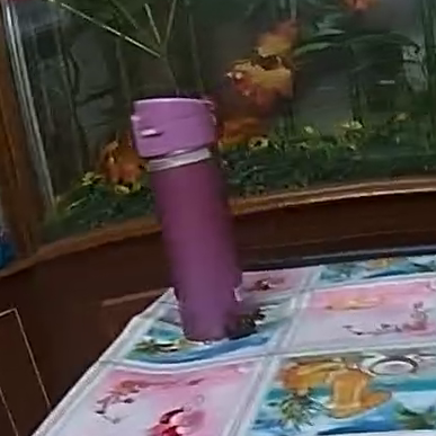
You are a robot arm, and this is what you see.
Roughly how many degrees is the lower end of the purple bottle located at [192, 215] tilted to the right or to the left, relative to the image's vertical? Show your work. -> Ends: lower [218, 339]; upper [170, 93]
Result: 11° to the right
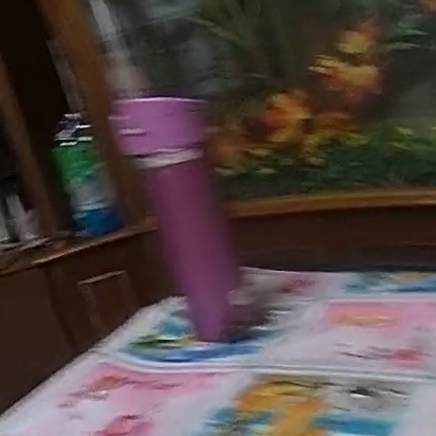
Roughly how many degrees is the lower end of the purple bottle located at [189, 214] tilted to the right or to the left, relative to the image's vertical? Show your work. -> Ends: lower [224, 340]; upper [150, 91]
Result: 17° to the right
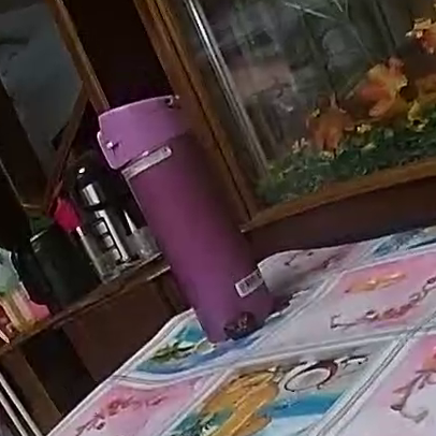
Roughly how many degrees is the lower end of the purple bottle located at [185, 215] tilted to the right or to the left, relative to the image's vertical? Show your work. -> Ends: lower [253, 330]; upper [119, 103]
Result: 30° to the right
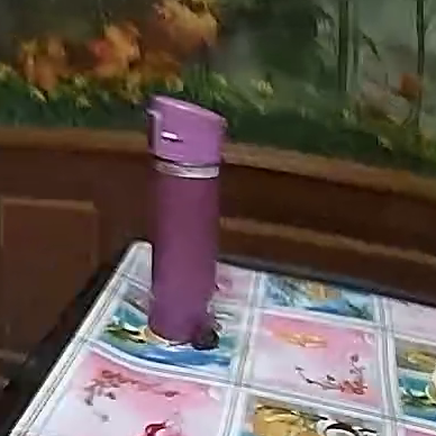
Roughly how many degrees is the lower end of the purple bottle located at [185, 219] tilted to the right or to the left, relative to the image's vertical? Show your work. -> Ends: lower [179, 341]; upper [185, 98]
Result: 1° to the left
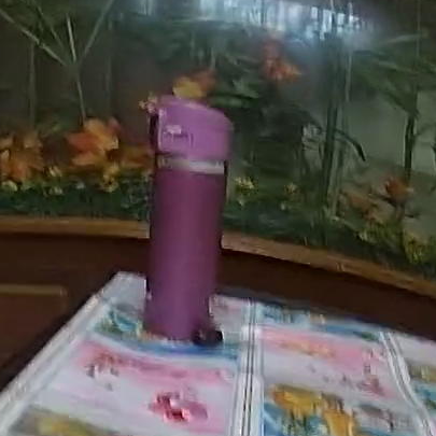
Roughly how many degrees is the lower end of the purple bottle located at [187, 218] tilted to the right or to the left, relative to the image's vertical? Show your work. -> Ends: lower [173, 339]; upper [199, 100]
Result: 6° to the left
